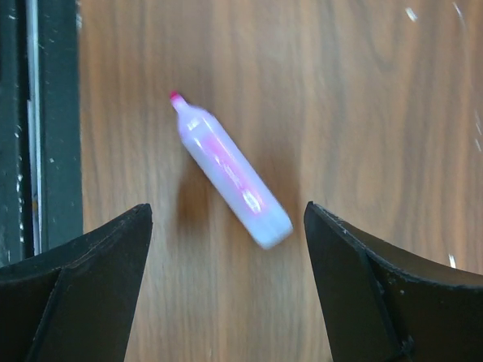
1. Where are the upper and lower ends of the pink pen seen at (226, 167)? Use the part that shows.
(171, 93) and (280, 240)
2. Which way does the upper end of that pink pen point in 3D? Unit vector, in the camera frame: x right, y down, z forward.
x=-0.59, y=-0.80, z=-0.09
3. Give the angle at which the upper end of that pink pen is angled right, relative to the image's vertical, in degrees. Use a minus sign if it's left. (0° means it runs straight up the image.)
-37
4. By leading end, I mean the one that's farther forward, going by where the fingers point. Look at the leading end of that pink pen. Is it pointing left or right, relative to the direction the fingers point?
left
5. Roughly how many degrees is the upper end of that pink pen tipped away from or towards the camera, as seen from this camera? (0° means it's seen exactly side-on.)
towards by 2 degrees
